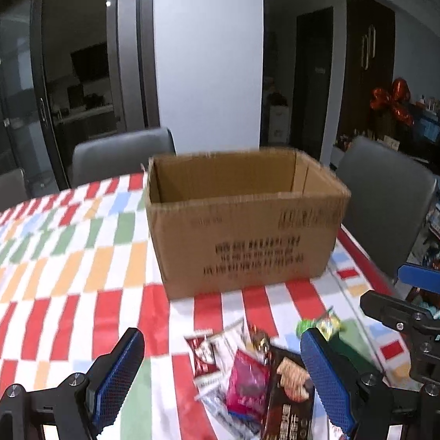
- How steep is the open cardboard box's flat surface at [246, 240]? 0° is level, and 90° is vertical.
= 88°
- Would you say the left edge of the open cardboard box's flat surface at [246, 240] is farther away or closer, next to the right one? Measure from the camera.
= Closer
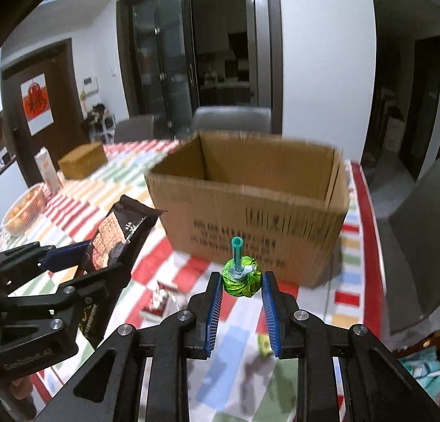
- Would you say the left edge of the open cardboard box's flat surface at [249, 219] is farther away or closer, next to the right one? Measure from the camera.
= Farther away
